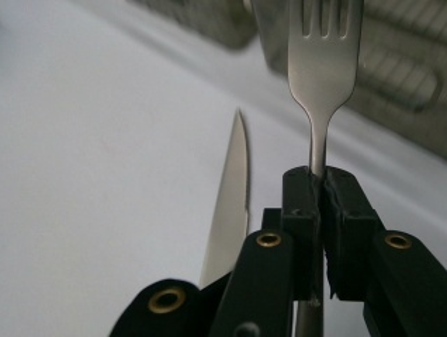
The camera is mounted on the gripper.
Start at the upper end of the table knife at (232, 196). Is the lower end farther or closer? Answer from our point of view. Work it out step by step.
Ends: lower (218, 289); upper (245, 110)
Axis, upper to lower (right, down, forward): x=-0.16, y=0.91, z=-0.39
Result: Closer

